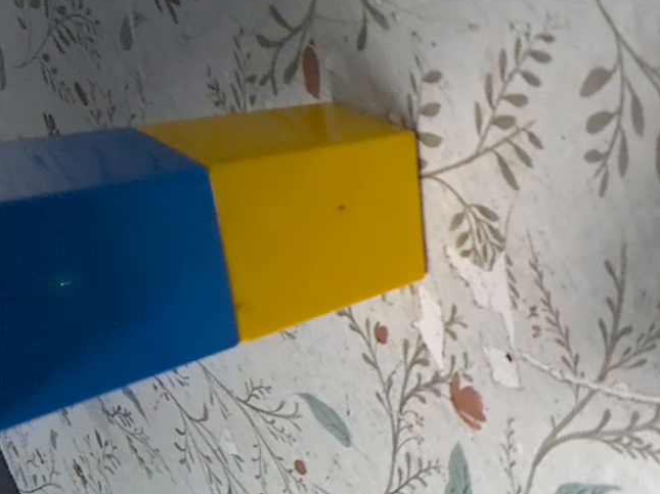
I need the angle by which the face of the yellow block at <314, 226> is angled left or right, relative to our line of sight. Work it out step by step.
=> Normal (right, down, forward): (0.41, 0.30, -0.86)
Result: Right by 24°
